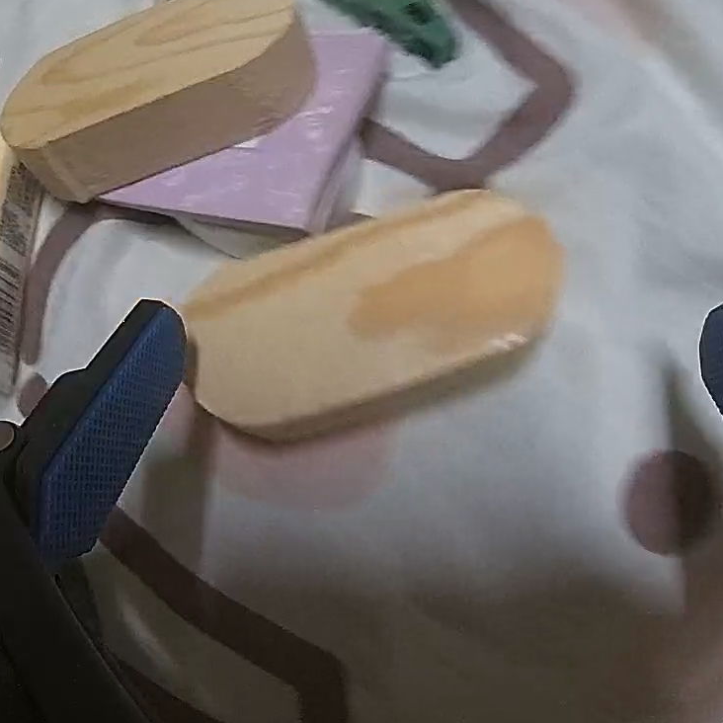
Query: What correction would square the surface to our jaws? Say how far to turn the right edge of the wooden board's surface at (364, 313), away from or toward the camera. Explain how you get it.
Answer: Normal (right, down, forward): x=-0.15, y=-0.16, z=-0.98
Line between the fingertips: x=0.99, y=0.03, z=-0.13
Result: turn it 1 degree away from the camera
